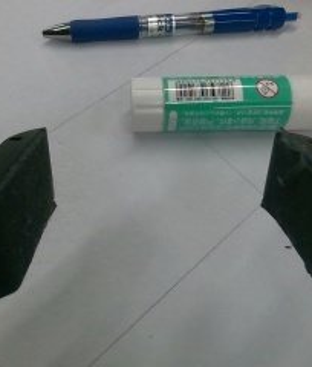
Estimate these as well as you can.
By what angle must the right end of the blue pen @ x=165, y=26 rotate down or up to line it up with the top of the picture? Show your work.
Ends: right x=296, y=19; left x=43, y=33
Result: turn it down by 3°
